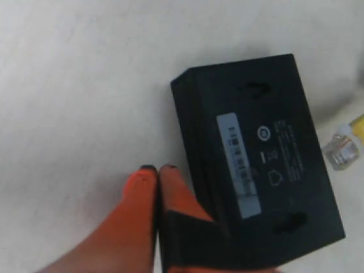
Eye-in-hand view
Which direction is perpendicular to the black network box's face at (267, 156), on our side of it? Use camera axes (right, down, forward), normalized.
(0.39, -0.13, -0.91)
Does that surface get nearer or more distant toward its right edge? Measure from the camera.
More distant.
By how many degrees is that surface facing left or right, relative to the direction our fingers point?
Right by 22°.
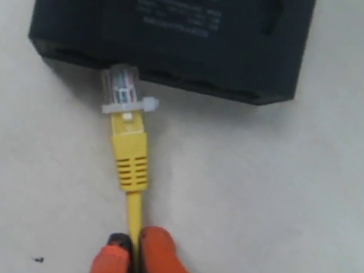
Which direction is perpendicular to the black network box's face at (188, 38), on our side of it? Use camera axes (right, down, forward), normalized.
(0.23, 0.02, -0.97)
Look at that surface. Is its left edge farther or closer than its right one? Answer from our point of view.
Closer.
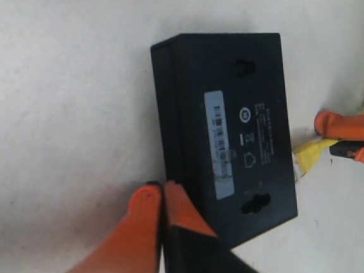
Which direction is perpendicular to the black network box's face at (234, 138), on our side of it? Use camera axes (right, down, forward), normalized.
(0.57, 0.02, -0.82)
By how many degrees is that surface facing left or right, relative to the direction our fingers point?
Right by 33°.
